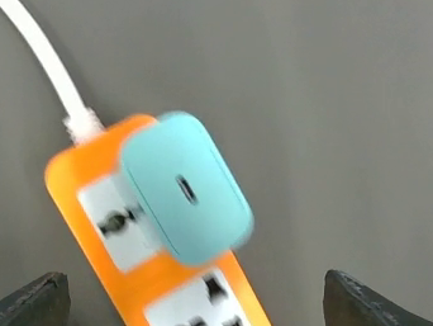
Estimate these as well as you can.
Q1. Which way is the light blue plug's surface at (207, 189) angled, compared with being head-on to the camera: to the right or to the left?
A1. To the right.

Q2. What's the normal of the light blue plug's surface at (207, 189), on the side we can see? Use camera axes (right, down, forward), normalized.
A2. x=0.18, y=-0.10, z=-0.98

